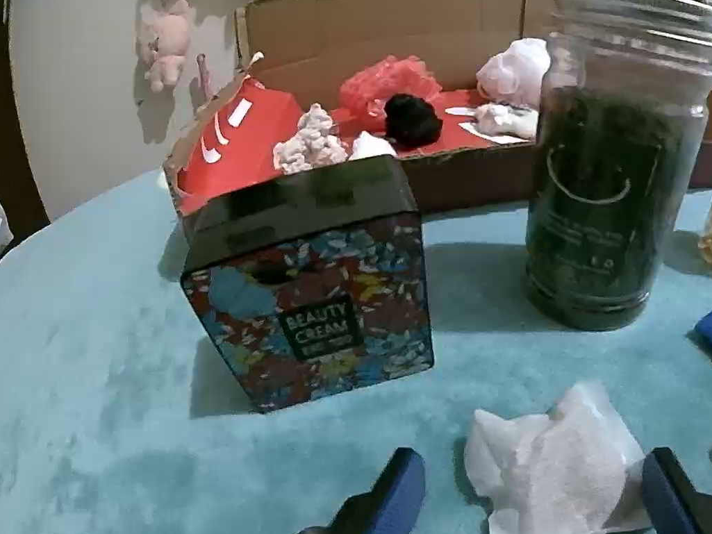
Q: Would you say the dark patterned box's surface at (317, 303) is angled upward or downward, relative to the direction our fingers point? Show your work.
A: Normal (right, down, forward): x=0.13, y=0.59, z=-0.80
Fingers: x=0.39, y=-0.09, z=0.92
Result: Downward.
